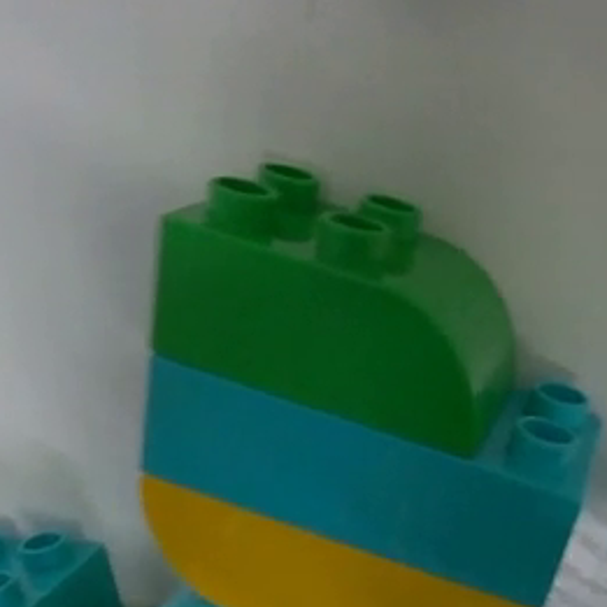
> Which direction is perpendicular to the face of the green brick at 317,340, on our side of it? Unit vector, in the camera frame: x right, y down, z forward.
[-0.35, 0.16, -0.92]
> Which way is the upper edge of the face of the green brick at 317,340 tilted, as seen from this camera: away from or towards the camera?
Towards
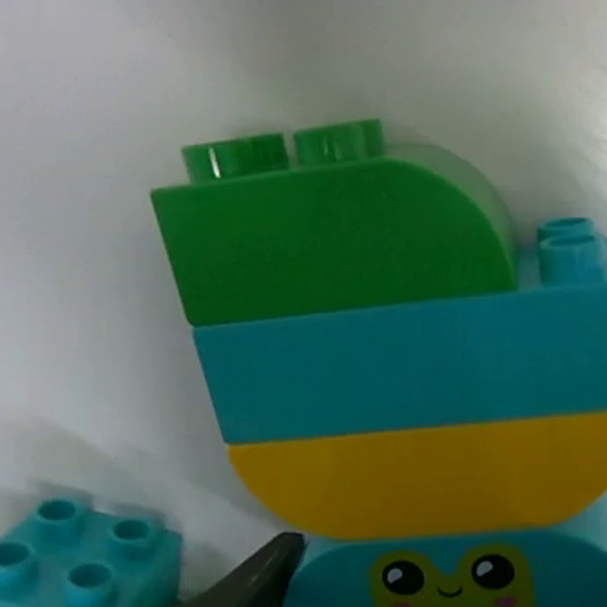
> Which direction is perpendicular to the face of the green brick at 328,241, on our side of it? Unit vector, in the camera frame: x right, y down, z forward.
[-0.24, 0.24, -0.94]
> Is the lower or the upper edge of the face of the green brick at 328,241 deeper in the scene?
Lower
